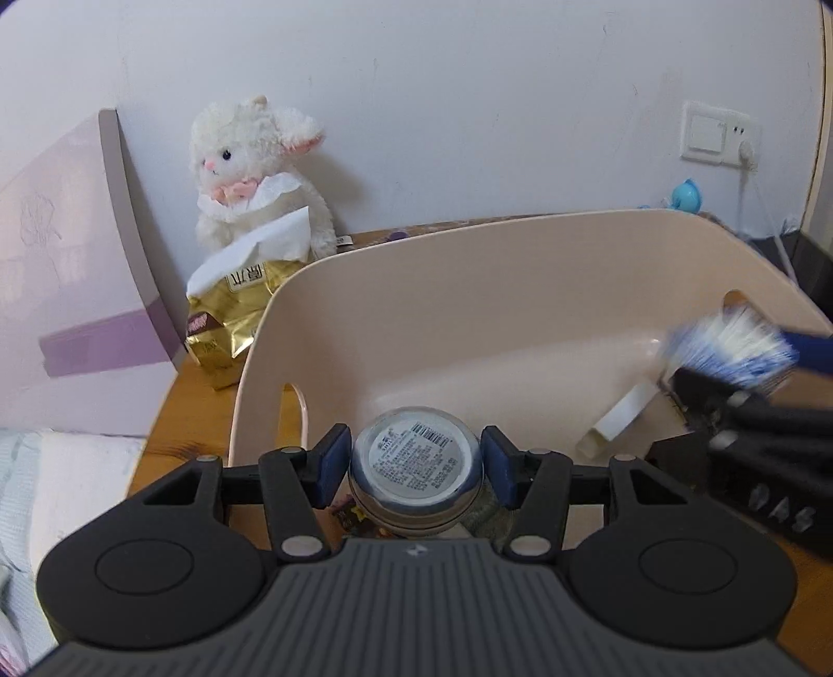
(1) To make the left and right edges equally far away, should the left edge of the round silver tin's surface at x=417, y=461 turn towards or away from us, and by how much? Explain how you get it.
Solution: Normal (right, down, forward): x=-0.04, y=-0.72, z=-0.69
Result: Turn it towards us by 2 deg
